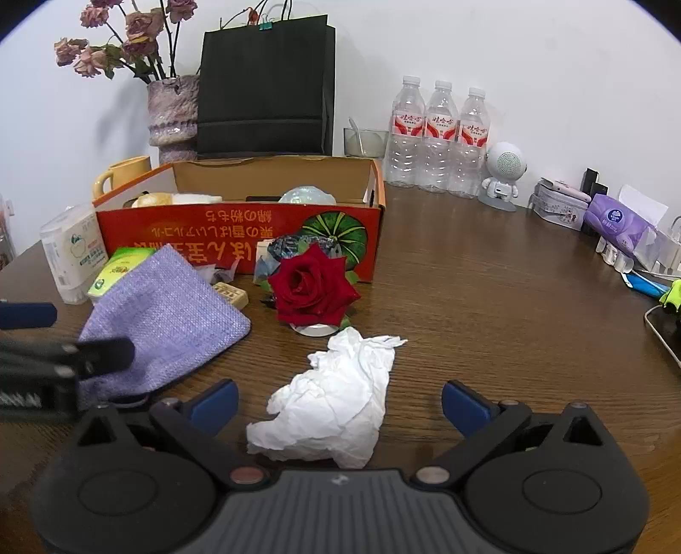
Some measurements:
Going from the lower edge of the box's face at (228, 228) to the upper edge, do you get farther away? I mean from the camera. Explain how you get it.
Normal (right, down, forward): [-0.07, 0.54, -0.84]
Result: No
